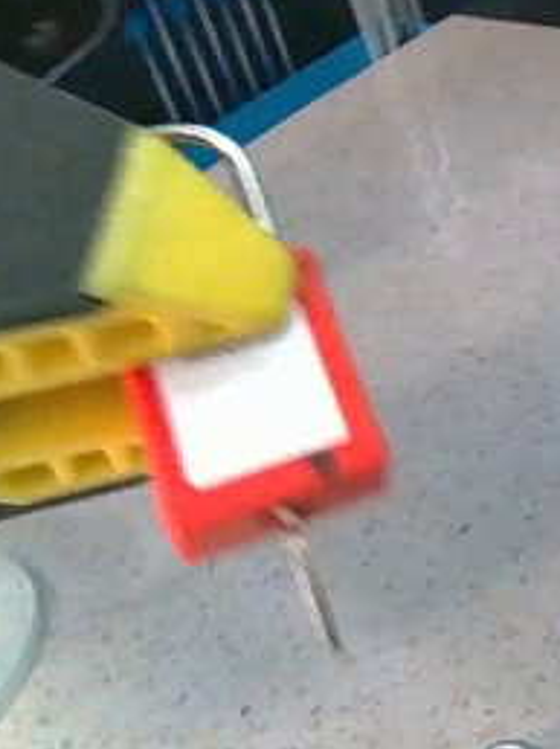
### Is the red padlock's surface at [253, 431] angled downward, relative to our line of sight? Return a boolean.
False

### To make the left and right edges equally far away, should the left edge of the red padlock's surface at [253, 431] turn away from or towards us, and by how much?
Turn it towards us by 5°

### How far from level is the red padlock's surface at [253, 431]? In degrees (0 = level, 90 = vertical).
32°

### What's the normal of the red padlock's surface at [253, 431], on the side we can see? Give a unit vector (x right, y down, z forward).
[-0.07, -0.42, -0.91]

